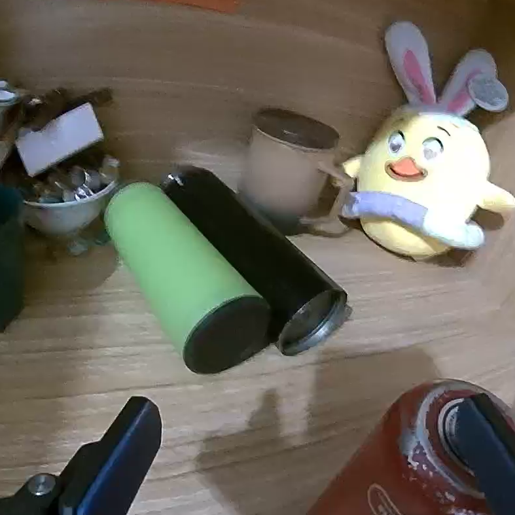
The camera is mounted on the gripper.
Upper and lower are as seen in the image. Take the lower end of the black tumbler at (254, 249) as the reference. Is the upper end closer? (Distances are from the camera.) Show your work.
Ends: upper (176, 166); lower (332, 332)
Axis, lower to upper (right, down, forward): (-0.56, -0.60, 0.57)
Result: No.
